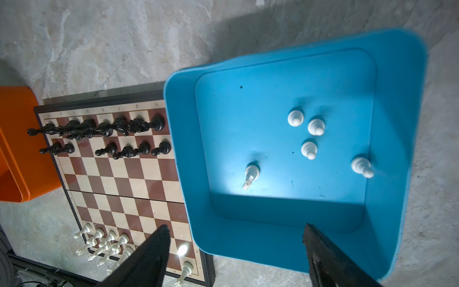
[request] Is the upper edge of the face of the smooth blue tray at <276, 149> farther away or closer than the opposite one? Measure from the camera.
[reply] closer
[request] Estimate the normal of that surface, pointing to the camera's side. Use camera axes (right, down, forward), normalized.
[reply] (-0.31, 0.28, -0.91)
